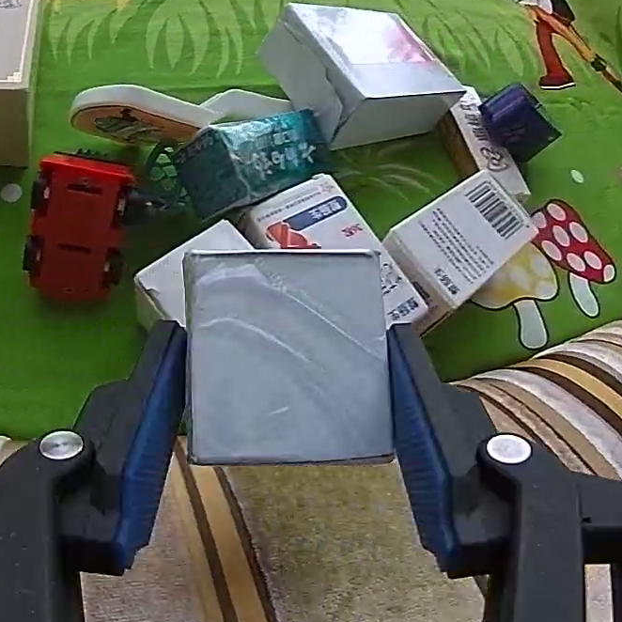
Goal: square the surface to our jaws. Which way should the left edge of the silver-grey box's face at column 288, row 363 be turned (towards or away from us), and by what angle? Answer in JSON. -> {"turn": "away", "degrees": 2}
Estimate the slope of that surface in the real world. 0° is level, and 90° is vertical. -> 15 degrees
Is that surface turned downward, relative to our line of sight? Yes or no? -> No
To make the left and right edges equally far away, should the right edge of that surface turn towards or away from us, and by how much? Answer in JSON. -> {"turn": "towards", "degrees": 4}
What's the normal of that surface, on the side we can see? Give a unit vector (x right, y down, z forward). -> (0.10, -0.24, -0.96)
